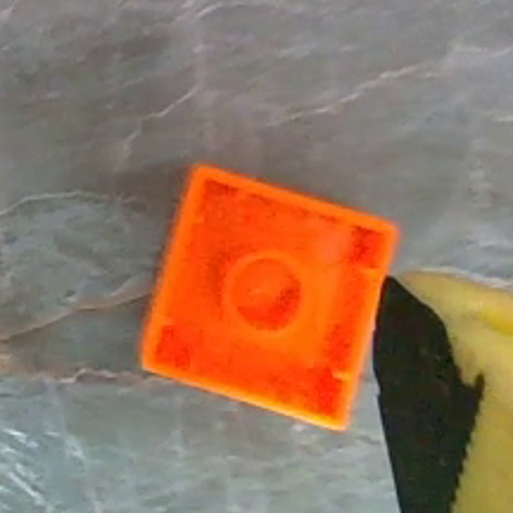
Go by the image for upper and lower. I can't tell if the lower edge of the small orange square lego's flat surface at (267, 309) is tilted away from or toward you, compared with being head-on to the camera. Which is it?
Away.
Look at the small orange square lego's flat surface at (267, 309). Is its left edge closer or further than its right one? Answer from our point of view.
Closer.
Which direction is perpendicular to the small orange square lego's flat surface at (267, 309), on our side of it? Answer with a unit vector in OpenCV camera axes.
[0.20, 0.15, -0.97]
